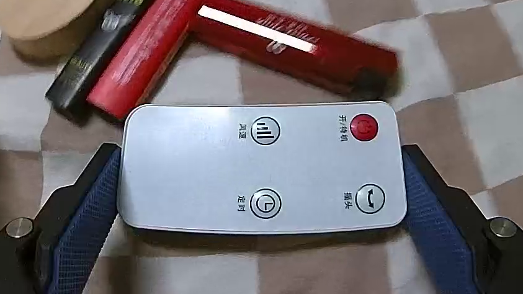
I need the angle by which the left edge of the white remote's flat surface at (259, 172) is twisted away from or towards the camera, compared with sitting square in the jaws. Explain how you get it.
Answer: Normal (right, down, forward): x=-0.02, y=-0.26, z=-0.97
Line between the fingertips: x=1.00, y=0.00, z=0.01
Result: 2 deg away
